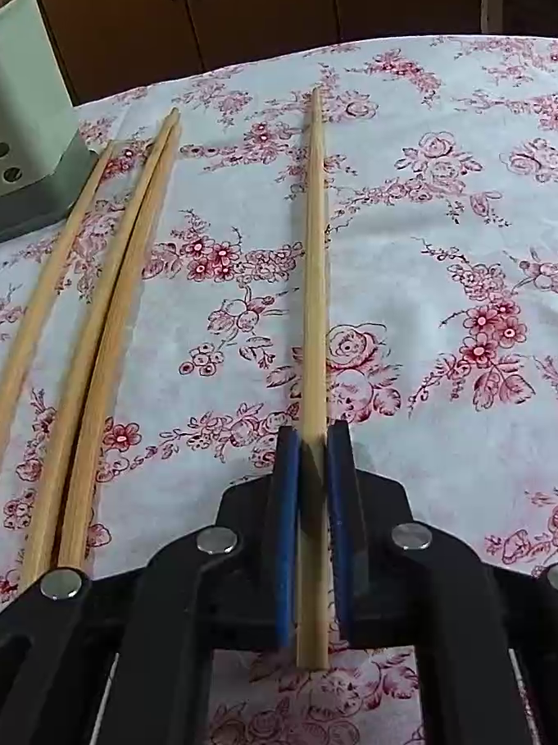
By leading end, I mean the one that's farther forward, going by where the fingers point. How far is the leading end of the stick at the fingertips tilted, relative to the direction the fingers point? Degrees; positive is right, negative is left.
0
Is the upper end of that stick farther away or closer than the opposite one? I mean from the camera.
farther away
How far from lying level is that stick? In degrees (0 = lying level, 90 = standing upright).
0 degrees
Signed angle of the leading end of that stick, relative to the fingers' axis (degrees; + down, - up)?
-35
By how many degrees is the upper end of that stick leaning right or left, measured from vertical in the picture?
0 degrees
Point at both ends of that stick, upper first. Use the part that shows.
(316, 87) and (313, 669)
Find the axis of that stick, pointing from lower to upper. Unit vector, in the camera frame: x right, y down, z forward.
[0.05, -0.83, 0.55]
